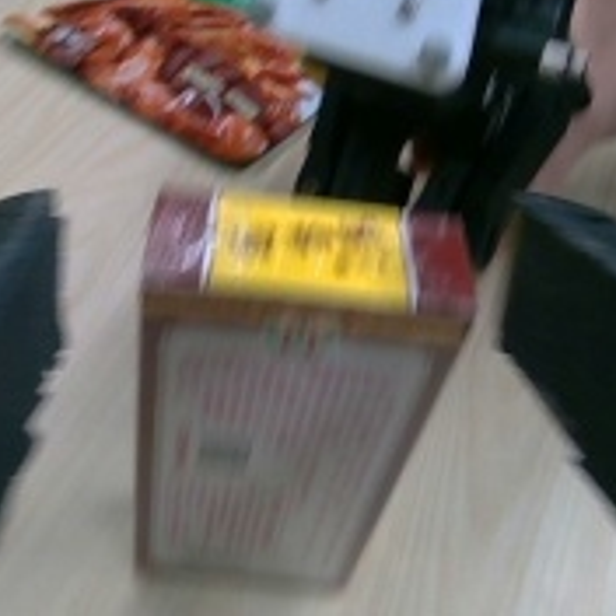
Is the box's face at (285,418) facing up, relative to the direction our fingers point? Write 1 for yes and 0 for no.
0
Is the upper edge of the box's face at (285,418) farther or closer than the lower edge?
closer
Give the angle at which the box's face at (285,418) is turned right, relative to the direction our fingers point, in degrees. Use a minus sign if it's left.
-4
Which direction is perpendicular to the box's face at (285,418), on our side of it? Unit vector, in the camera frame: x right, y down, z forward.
x=0.01, y=0.76, z=-0.65
